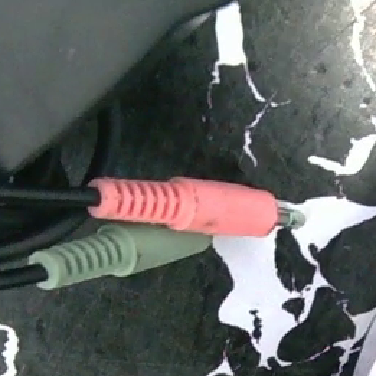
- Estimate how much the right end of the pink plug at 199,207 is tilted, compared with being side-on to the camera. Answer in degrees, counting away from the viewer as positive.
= 37
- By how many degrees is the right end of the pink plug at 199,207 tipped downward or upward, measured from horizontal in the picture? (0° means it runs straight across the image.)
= 6 deg down.
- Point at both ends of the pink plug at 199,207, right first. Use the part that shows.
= 300,218 and 89,195
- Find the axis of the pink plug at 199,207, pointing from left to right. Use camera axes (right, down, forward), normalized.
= x=0.82, y=0.09, z=0.57
